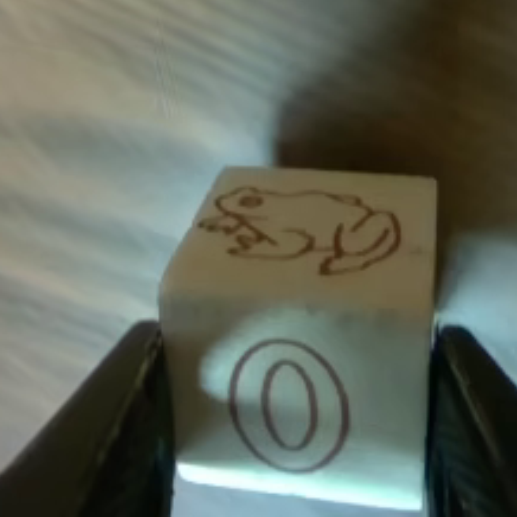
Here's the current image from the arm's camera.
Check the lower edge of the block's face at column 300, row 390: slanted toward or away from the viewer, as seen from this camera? Away from the viewer
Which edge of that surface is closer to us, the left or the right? The right edge
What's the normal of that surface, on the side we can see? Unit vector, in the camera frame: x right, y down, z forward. [-0.19, 0.40, -0.90]
